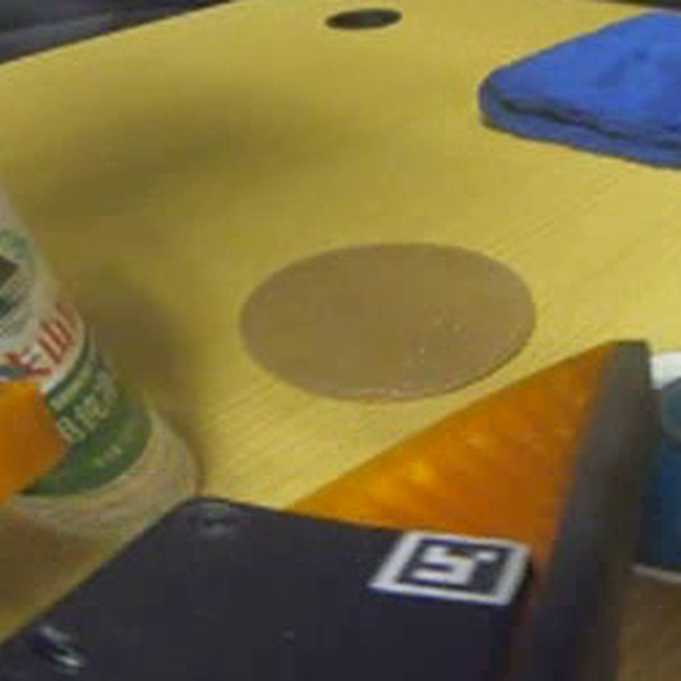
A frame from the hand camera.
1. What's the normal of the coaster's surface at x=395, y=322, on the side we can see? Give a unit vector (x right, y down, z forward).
[-0.24, -0.73, -0.63]
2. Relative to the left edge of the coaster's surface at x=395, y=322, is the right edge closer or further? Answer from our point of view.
Closer
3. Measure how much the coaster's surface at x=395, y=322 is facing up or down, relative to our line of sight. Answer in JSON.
{"direction": "up", "degrees": 50}
